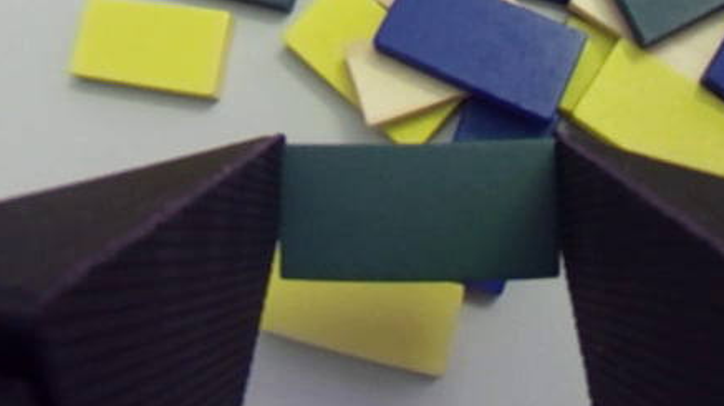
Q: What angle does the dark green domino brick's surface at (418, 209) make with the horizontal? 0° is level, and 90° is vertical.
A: 10°.
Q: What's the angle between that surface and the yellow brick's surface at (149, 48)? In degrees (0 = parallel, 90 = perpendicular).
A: 9°.
